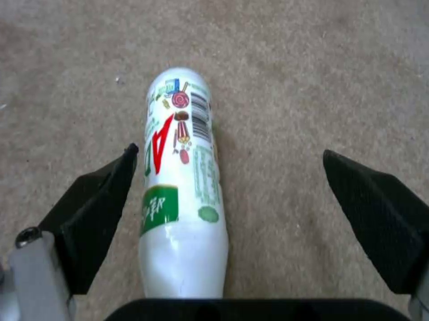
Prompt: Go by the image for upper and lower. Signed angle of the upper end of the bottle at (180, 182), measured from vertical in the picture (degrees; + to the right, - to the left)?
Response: -2

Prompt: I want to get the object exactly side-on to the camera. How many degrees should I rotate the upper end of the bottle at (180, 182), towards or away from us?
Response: Turn it 31° towards us

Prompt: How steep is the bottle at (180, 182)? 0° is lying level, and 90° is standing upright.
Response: 2°

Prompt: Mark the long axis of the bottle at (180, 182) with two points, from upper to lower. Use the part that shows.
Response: (177, 68) and (184, 303)

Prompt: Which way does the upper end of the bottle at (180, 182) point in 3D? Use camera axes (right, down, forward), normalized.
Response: x=-0.11, y=-0.86, z=0.50

